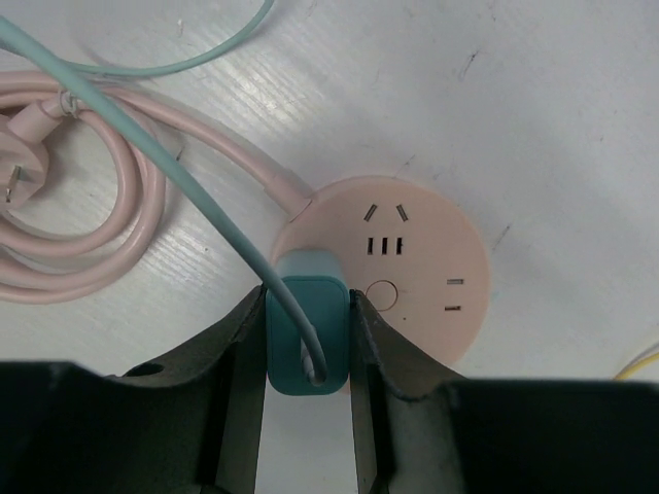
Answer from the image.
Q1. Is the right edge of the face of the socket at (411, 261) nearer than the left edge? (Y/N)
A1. N

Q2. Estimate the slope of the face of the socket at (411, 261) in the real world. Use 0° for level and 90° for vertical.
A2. 1°

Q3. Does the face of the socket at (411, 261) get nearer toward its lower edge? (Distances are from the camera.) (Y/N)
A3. N

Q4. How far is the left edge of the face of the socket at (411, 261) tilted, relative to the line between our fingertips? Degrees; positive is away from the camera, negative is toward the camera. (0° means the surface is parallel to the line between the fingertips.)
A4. -6

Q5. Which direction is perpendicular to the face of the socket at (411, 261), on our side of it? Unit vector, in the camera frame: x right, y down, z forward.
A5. x=0.10, y=0.23, z=-0.97

